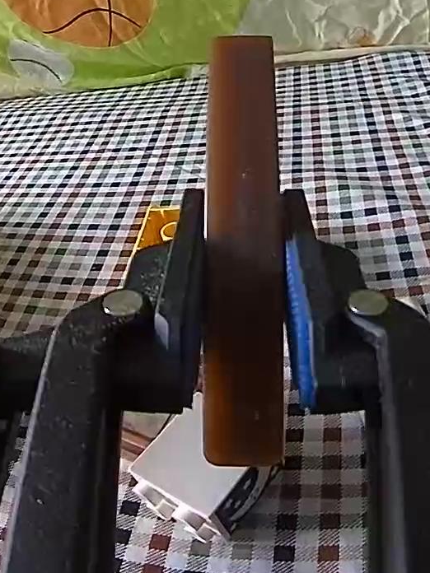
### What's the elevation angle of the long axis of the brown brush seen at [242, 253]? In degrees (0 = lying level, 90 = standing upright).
39 degrees

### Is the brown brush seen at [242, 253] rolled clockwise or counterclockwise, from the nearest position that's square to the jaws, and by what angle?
Counterclockwise by 1 degree

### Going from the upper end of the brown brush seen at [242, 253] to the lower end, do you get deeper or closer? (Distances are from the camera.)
Closer

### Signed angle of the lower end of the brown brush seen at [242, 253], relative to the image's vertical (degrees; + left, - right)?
-1

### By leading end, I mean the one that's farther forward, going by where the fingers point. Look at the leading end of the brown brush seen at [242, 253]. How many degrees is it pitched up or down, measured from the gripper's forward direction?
Up by 46 degrees

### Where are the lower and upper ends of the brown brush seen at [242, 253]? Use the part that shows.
[244, 466] and [239, 36]

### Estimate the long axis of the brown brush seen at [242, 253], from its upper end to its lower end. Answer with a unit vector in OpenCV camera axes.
x=-0.01, y=1.00, z=-0.09

